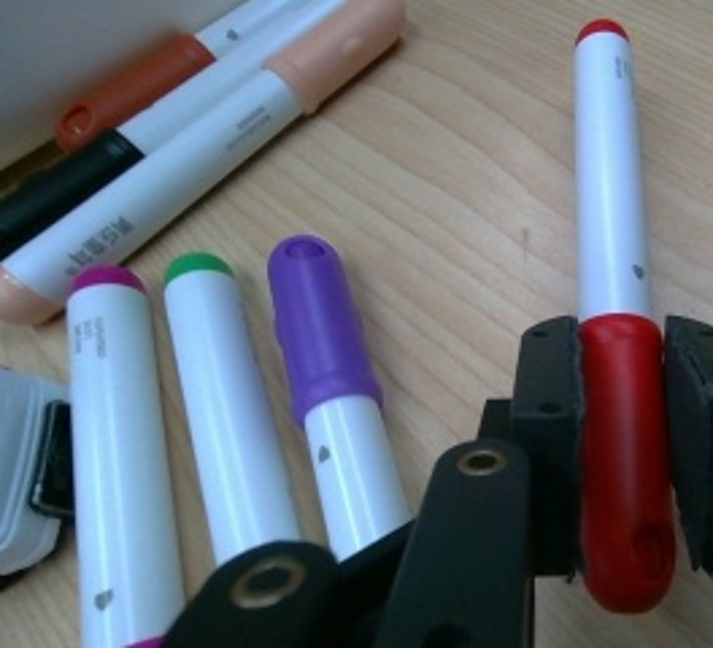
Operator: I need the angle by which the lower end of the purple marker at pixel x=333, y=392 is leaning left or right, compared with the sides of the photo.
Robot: 15 deg right
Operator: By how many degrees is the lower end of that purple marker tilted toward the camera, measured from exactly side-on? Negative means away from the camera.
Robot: 27
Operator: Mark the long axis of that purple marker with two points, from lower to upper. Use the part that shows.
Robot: x=374, y=547 and x=293, y=237
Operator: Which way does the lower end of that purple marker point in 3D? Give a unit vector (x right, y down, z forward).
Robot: x=0.23, y=0.83, z=-0.52
